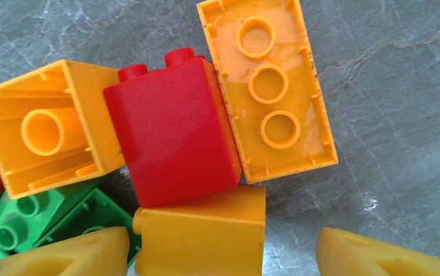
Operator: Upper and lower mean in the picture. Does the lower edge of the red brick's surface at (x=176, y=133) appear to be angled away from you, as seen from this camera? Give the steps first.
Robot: Normal (right, down, forward): x=-0.11, y=0.18, z=-0.98
Result: Yes
